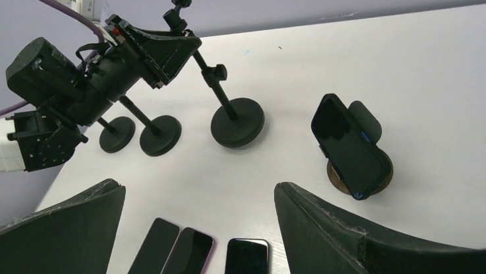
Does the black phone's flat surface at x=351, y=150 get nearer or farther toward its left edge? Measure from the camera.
Farther

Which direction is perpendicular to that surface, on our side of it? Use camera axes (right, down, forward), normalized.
x=-0.94, y=0.07, z=-0.34

